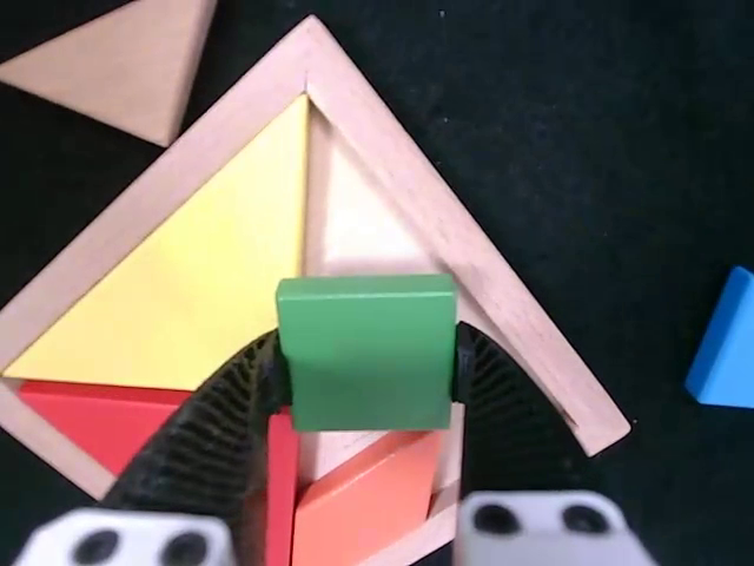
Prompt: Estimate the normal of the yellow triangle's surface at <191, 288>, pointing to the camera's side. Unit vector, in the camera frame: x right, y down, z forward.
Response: x=0.05, y=0.37, z=-0.93

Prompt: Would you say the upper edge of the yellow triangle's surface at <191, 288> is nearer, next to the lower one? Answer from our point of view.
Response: Yes

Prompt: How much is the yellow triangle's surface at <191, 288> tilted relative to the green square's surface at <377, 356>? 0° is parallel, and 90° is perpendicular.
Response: 4°

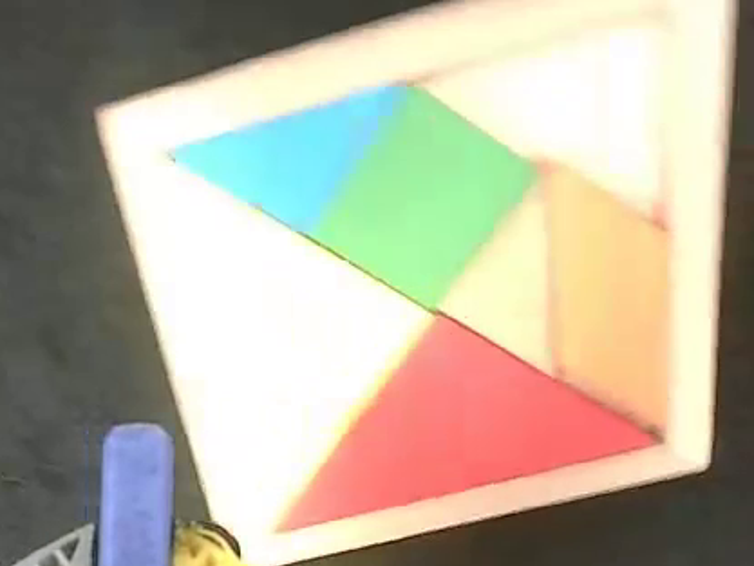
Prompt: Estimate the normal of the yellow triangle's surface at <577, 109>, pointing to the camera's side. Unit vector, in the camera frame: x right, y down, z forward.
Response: x=0.20, y=0.35, z=-0.91

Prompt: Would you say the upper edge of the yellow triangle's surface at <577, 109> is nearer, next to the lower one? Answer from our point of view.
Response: Yes

